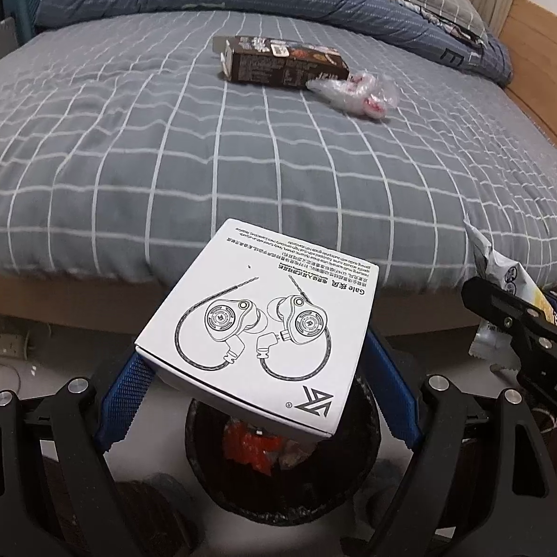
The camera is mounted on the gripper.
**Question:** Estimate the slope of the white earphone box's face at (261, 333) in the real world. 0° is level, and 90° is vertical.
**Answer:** 9 degrees.

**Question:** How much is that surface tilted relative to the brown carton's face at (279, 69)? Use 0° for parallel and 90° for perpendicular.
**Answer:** 78 degrees.

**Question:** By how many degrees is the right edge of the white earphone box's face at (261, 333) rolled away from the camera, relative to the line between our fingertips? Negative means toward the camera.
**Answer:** 0

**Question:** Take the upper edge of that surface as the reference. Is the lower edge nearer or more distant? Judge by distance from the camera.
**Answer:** Nearer.

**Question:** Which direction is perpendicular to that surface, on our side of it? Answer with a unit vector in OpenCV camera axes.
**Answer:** [0.07, -0.60, -0.80]

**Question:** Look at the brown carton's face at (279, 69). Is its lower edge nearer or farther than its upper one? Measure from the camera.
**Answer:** Farther.

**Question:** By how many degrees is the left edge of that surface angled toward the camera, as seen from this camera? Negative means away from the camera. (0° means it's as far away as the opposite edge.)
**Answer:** 6

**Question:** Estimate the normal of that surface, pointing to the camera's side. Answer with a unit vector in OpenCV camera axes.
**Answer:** [0.07, 0.90, -0.42]

